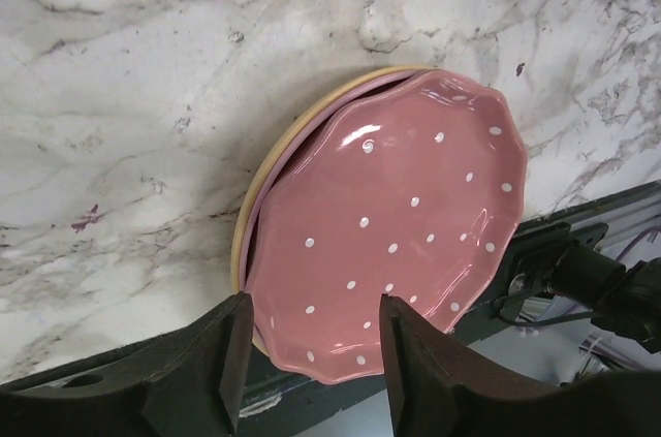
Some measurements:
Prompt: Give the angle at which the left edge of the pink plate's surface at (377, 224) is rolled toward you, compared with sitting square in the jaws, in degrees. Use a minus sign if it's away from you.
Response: 30

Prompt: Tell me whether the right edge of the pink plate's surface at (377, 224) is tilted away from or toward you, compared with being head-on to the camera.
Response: away

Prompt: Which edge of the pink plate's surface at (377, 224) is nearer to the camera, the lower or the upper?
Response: upper

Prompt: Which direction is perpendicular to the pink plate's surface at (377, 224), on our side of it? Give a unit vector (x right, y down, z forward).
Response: [0.50, 0.42, -0.76]

